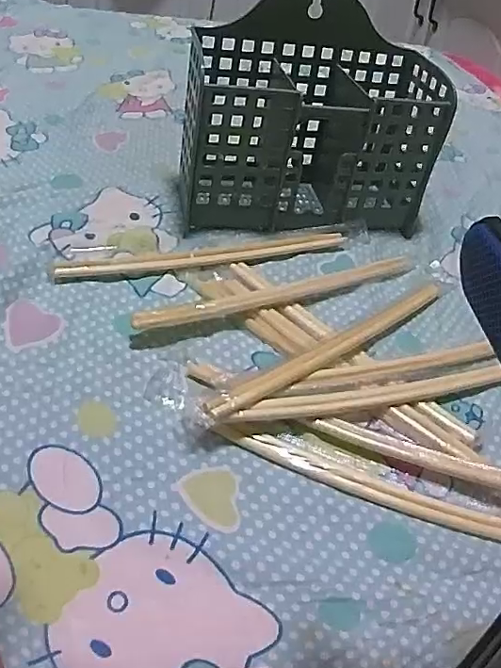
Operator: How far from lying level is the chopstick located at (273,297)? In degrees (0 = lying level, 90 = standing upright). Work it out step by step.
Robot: Ends: right (412,260); left (131,324)
Axis, left to right (right, down, forward): x=0.85, y=-0.21, z=0.49
Up: x=0.18, y=-0.68, z=-0.71
Result: 3°
